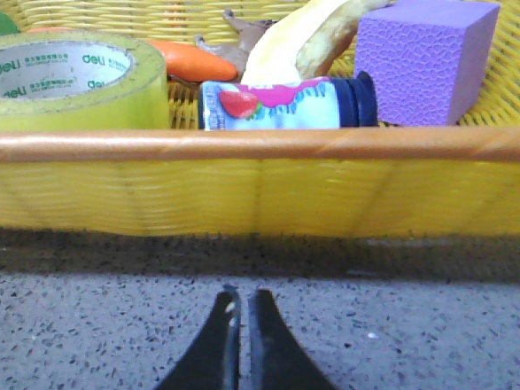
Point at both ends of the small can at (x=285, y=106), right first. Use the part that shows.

(x=378, y=100) and (x=198, y=110)

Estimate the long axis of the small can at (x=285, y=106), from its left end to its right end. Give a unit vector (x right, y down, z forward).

[0.99, -0.06, 0.09]

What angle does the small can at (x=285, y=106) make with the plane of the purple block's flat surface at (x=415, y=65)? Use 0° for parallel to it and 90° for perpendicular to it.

44 deg

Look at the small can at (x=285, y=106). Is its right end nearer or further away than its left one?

further away

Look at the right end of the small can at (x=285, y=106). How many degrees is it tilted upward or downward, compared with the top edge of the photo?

up by 3 deg

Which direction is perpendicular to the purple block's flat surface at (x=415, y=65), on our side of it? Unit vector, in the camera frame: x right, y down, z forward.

[-0.60, 0.45, -0.66]

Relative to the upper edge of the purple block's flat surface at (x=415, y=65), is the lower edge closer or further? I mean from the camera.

further

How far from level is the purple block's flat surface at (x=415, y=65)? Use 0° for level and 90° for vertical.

89 deg

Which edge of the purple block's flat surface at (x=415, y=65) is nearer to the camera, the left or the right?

right

